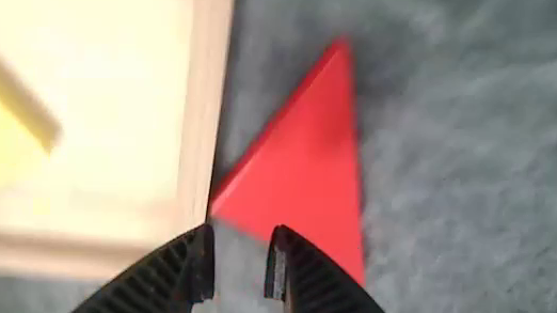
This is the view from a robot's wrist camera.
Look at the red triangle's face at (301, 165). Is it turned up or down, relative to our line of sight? Down.
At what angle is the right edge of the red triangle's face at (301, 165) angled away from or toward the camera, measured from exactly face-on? Away from the camera by 5°.
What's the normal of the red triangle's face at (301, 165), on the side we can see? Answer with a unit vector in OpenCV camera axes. x=0.04, y=0.54, z=-0.84
